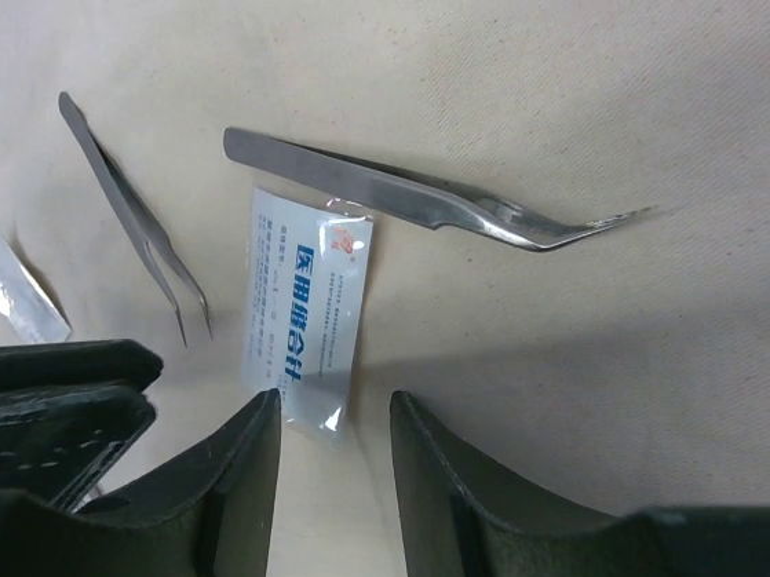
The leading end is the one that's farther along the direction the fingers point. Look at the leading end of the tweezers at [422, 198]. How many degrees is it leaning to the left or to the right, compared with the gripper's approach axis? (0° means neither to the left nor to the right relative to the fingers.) Left by 51°.
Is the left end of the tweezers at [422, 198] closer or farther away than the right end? Farther away.
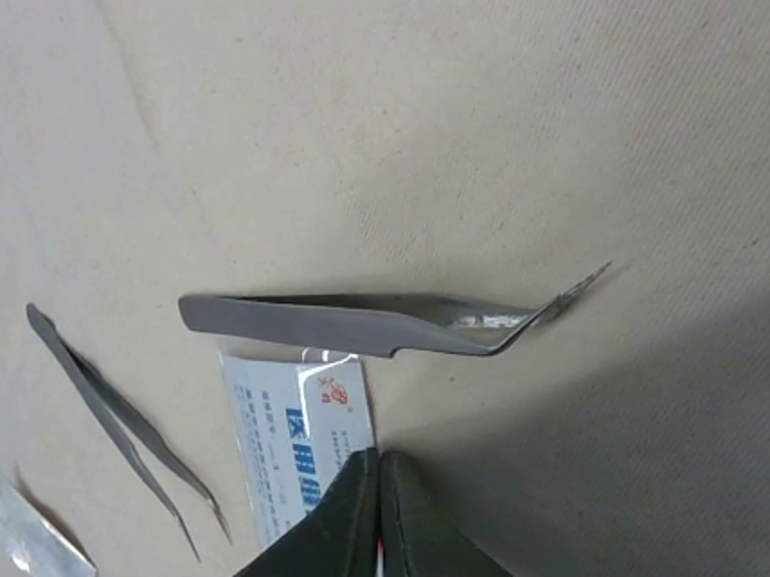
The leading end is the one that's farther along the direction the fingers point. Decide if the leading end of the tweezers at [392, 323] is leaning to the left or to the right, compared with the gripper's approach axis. Left.
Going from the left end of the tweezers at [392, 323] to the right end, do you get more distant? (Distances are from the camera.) No.
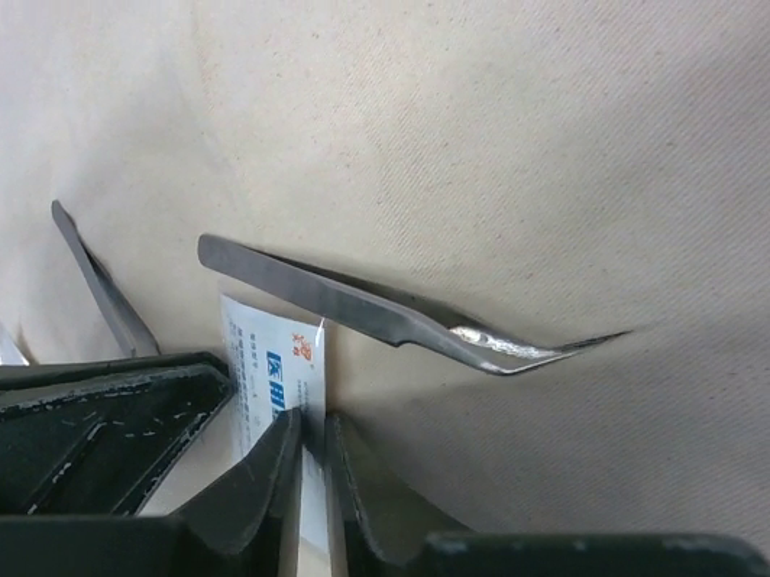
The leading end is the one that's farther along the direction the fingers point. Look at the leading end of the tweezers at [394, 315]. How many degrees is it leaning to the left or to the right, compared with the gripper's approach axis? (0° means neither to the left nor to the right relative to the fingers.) Left by 49°.
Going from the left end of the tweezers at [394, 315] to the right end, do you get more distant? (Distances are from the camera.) No.
